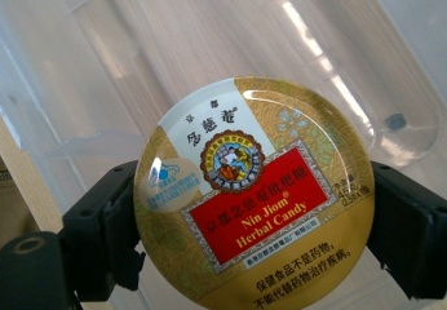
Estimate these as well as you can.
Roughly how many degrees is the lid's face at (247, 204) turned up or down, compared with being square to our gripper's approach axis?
19 deg up
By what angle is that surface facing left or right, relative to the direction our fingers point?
1 deg left
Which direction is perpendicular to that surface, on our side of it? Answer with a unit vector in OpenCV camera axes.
(-0.01, -0.01, -1.00)
